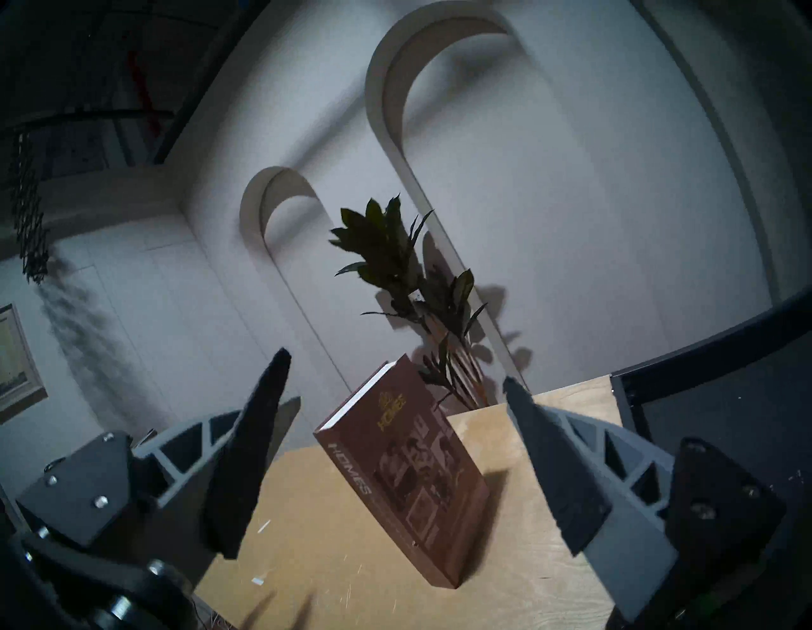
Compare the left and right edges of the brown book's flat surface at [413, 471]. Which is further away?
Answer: right
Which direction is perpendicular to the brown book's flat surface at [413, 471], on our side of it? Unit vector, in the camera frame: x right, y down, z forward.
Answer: (0.73, -0.38, -0.57)
